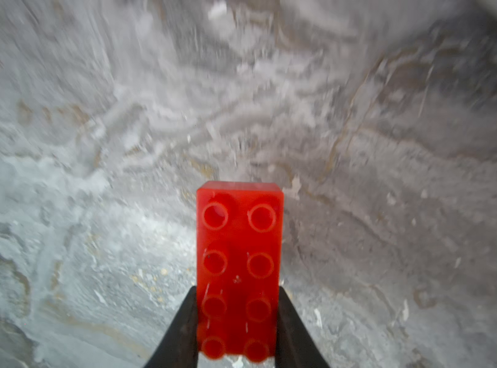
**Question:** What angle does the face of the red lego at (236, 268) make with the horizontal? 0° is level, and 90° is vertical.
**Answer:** 3 degrees.

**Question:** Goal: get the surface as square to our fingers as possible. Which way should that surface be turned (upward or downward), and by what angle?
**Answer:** Turn it downward by 22 degrees.

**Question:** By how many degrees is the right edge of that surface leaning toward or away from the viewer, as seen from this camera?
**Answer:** Toward the viewer by 3 degrees.

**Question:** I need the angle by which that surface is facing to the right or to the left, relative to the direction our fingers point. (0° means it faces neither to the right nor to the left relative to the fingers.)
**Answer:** To the left by 4 degrees.

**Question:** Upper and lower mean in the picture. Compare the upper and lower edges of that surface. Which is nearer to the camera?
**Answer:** The upper edge.

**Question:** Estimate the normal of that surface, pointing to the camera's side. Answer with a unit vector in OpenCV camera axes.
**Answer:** [0.00, 0.10, -0.99]

